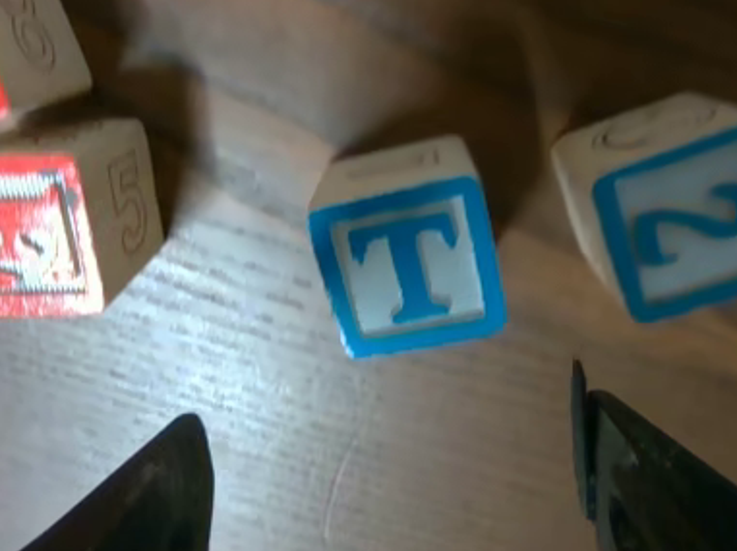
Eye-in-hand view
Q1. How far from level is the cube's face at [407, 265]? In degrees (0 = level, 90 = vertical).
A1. 1°

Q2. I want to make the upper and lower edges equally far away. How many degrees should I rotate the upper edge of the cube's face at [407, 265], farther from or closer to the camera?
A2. turn it 24° farther from the camera

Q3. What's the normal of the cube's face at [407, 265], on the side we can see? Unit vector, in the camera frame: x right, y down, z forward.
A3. x=-0.06, y=0.42, z=-0.91

